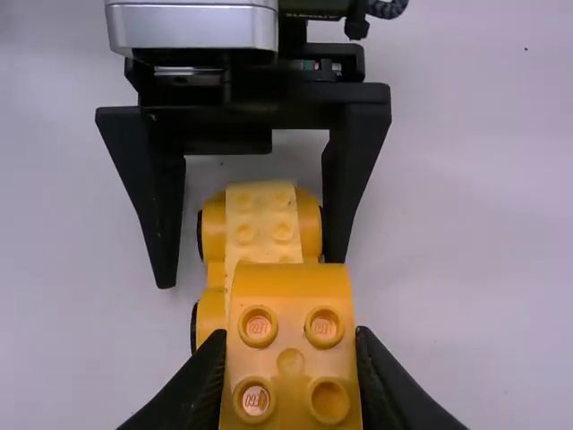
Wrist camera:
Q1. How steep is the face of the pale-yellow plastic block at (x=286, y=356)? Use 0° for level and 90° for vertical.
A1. 4 degrees

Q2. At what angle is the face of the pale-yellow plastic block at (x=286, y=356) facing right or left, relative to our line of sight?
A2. right by 1 degree

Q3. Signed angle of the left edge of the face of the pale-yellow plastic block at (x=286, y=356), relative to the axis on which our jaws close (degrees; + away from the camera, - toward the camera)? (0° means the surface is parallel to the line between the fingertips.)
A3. -2

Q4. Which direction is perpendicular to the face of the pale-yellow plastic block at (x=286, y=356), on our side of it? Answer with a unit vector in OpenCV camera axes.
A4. (0.02, -0.50, -0.87)

